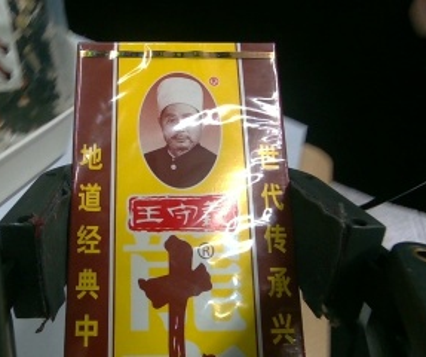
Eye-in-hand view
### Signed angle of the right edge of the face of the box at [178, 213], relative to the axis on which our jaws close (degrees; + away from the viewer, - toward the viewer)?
0

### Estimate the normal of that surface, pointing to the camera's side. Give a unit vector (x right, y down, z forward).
x=0.21, y=-0.23, z=-0.95

